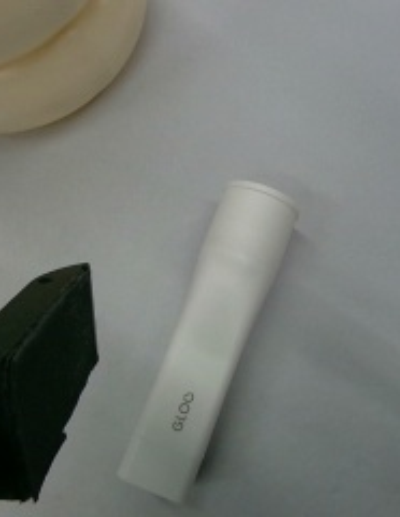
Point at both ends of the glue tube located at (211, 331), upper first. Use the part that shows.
(266, 186) and (150, 492)
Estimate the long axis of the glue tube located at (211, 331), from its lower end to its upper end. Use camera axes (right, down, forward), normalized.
(0.36, -0.93, 0.08)
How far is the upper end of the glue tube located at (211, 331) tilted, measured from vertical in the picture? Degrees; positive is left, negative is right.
-21
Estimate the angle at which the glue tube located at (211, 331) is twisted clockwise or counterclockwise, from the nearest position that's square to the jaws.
22 degrees clockwise
